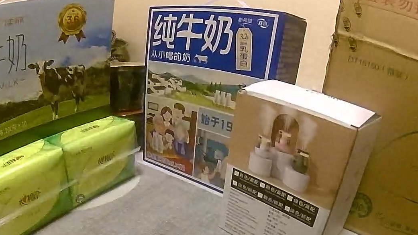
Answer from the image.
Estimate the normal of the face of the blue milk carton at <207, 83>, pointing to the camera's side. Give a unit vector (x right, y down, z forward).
(-0.58, 0.18, -0.80)
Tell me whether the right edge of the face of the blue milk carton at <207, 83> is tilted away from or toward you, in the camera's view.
Toward me.
